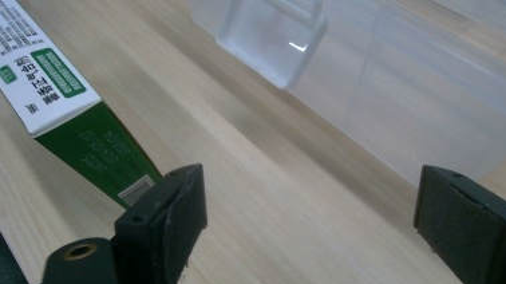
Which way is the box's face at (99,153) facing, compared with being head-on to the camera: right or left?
Right.

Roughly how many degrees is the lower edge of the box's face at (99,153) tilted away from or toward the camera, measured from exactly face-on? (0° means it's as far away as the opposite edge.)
Away by 36 degrees.

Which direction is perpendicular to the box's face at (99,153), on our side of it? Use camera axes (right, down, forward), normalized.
[0.61, 0.55, -0.57]

